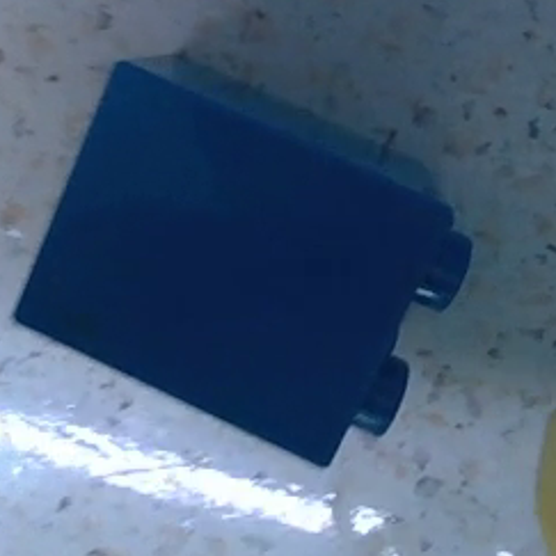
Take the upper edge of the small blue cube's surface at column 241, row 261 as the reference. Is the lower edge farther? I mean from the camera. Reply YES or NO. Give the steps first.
Normal (right, down, forward): x=-0.05, y=0.27, z=-0.96
Result: YES

